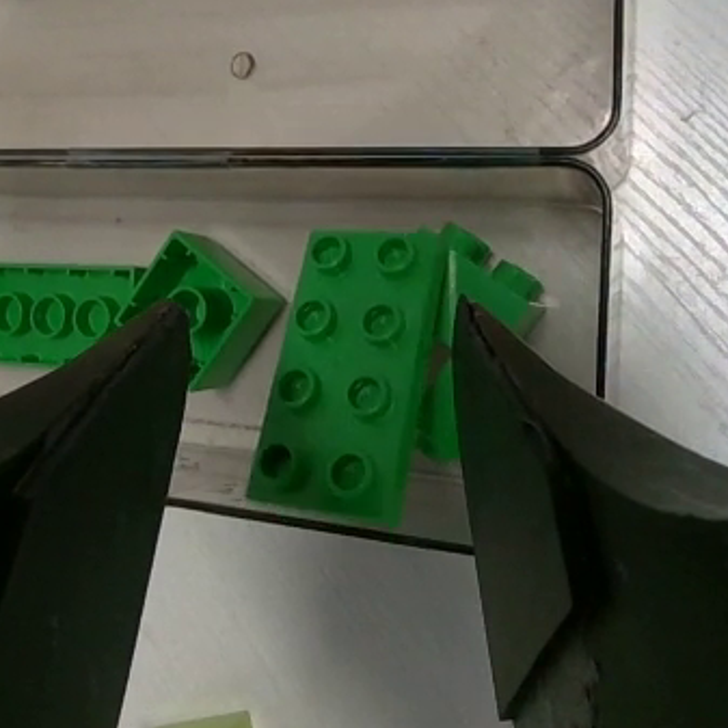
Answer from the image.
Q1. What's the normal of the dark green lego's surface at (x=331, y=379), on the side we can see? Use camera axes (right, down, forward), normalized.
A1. (-0.19, -0.25, -0.95)

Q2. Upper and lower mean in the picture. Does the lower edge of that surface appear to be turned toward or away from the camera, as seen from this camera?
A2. toward the camera

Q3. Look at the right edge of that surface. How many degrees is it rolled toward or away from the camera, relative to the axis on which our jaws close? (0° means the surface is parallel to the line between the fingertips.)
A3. 12 deg toward the camera

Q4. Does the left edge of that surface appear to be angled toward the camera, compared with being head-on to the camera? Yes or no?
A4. no

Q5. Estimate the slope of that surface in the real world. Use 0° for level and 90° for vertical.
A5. 18 deg

